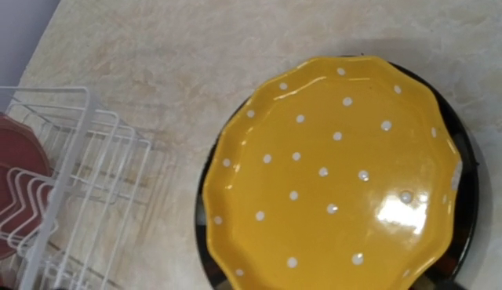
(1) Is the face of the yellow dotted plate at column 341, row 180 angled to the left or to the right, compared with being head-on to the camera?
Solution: Left.
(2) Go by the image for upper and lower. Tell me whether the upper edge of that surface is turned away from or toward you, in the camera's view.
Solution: Away.
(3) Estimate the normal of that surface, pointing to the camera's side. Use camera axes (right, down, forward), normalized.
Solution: (-0.56, -0.30, -0.77)
